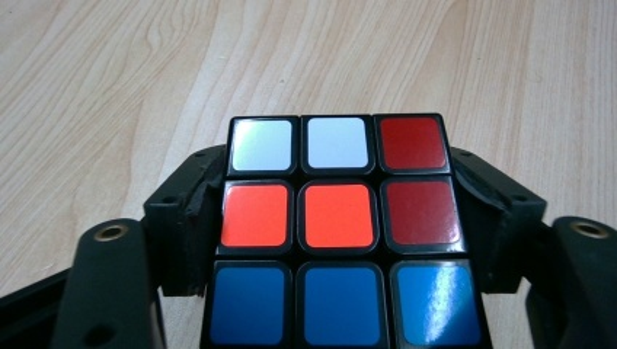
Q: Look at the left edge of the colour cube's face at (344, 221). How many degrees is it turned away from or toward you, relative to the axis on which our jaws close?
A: 1° away.
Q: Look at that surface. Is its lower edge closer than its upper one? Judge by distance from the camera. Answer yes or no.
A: Yes.
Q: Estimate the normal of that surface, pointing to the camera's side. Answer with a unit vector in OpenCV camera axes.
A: (-0.02, -0.49, -0.87)
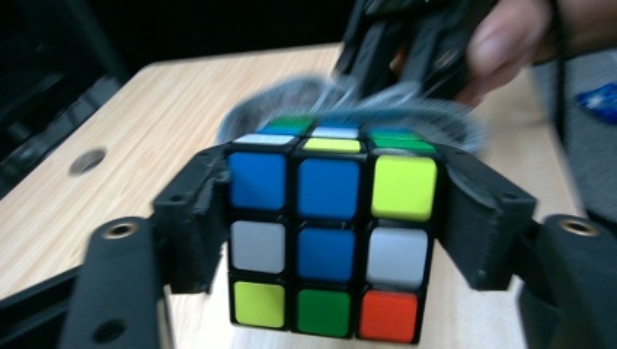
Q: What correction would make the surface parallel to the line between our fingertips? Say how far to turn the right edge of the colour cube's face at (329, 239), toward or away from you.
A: Turn it 4° away from me.
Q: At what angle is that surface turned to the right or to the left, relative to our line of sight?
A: 1° left.
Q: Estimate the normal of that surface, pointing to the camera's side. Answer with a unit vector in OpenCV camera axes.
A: (-0.08, 0.20, -0.98)
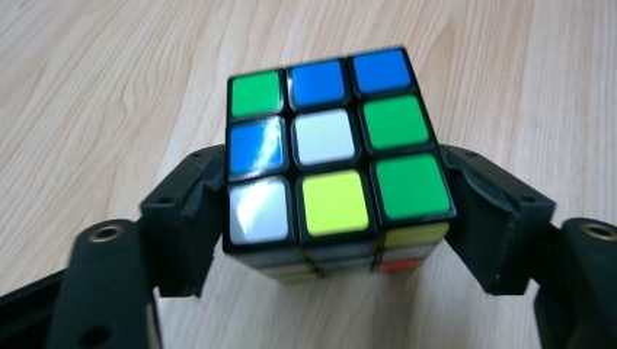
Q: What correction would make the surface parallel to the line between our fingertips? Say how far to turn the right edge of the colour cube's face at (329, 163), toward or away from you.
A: Turn it 8° away from me.
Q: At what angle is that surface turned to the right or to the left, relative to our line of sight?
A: 5° left.
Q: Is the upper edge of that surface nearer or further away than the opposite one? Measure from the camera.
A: Further away.
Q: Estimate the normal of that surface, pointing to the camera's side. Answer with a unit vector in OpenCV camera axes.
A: (-0.13, -0.41, -0.90)
